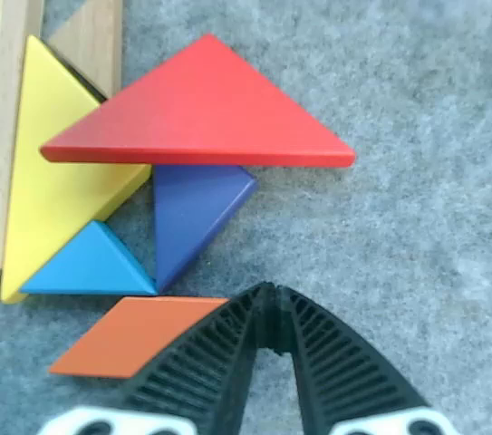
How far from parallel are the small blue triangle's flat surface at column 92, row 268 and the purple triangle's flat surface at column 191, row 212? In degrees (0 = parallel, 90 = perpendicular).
3 degrees
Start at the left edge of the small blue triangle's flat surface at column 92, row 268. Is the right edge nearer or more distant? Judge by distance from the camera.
nearer
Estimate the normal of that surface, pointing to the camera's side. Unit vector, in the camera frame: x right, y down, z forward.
x=-0.20, y=-0.18, z=-0.96
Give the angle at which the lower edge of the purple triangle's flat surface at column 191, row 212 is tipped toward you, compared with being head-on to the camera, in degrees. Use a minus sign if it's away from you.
9
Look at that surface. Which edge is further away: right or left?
left
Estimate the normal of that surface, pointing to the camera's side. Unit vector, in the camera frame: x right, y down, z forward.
x=-0.17, y=-0.14, z=-0.98
